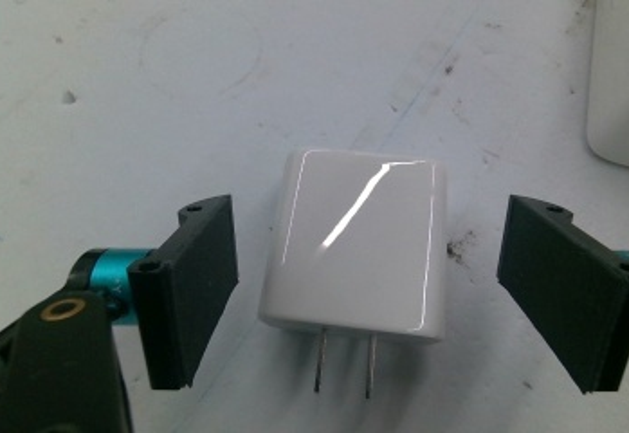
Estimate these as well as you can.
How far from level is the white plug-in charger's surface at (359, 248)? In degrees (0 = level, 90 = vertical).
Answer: 1 degree.
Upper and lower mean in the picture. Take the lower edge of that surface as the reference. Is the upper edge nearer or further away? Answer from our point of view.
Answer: Further away.
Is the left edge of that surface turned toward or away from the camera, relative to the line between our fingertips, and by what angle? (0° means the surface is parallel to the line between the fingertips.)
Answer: Away by 1 degree.
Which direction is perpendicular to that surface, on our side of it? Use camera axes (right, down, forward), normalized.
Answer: x=-0.06, y=-0.38, z=-0.92
